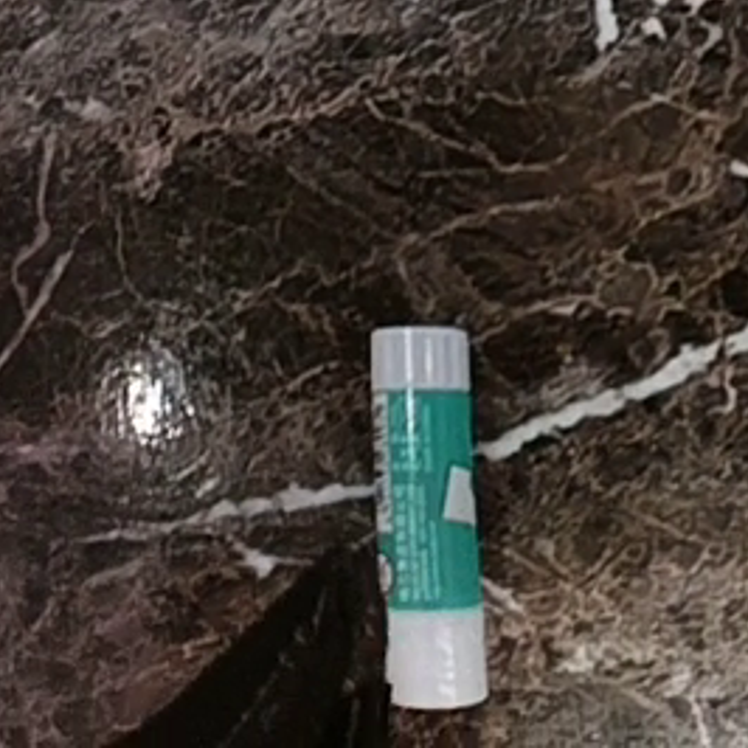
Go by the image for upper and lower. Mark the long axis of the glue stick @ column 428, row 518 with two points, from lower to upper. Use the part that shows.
column 448, row 708 and column 416, row 327
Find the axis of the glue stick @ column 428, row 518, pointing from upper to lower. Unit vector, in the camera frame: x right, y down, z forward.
x=0.03, y=0.99, z=-0.12
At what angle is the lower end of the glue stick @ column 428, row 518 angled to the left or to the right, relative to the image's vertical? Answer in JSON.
{"direction": "right", "degrees": 5}
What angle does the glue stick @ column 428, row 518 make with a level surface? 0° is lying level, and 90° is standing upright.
1°
